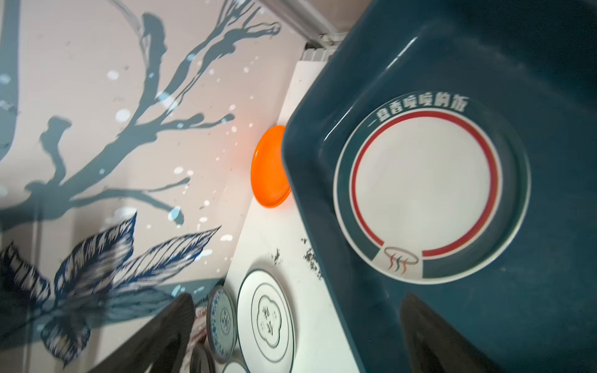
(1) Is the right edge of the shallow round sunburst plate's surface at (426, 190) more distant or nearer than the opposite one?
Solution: Nearer.
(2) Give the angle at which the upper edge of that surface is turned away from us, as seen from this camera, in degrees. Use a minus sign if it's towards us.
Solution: 6
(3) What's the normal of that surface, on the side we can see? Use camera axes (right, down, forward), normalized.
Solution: (-0.73, -0.11, -0.67)
